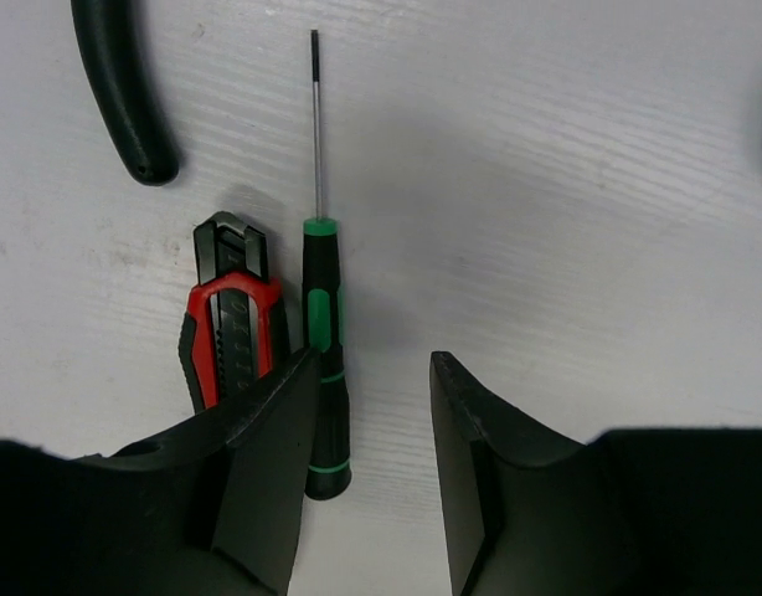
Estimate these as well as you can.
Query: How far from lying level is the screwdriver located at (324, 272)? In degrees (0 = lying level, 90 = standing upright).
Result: 8 degrees
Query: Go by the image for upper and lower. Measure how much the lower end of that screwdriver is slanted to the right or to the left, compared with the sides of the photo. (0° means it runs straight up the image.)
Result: to the right by 3 degrees
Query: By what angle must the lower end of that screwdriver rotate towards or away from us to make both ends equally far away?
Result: turn it towards us by 15 degrees
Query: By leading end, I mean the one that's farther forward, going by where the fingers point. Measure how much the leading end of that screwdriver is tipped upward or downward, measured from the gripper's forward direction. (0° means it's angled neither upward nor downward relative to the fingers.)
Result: upward by 56 degrees
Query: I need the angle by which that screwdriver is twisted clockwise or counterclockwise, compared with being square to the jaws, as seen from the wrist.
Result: counterclockwise by 1 degree
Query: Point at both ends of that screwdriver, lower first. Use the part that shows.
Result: (338, 498) and (310, 30)
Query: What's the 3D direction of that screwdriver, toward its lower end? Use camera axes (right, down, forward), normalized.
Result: x=0.02, y=0.96, z=0.27
